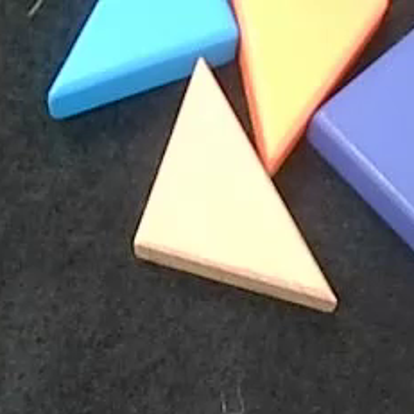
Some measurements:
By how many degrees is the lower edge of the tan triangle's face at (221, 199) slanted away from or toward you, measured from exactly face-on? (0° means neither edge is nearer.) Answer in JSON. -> {"direction": "toward", "degrees": 20}
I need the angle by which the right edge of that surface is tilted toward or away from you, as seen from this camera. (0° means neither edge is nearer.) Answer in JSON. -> {"direction": "away", "degrees": 6}
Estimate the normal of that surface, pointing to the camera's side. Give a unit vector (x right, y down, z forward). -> [0.08, -0.33, -0.94]
